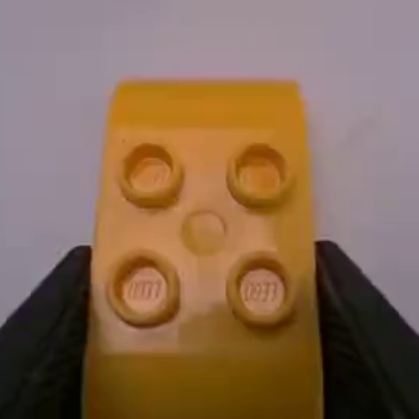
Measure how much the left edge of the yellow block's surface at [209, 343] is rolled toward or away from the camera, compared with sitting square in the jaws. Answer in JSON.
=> {"direction": "away", "degrees": 1}
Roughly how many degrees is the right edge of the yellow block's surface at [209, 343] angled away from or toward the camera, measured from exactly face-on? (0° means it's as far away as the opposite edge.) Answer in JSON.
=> {"direction": "toward", "degrees": 1}
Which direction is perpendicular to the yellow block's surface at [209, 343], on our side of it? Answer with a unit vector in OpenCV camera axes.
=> x=-0.02, y=-0.15, z=-0.99
